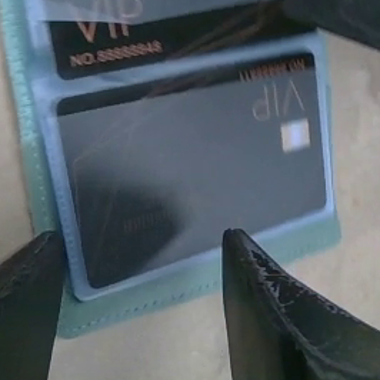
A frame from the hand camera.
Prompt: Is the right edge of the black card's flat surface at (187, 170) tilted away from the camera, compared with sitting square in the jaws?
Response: yep

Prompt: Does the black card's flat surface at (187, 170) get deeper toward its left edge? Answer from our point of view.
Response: nope

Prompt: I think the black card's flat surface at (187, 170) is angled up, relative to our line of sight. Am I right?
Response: nope

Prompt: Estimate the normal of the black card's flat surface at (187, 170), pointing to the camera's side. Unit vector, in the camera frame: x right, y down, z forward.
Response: [0.48, 0.23, -0.85]

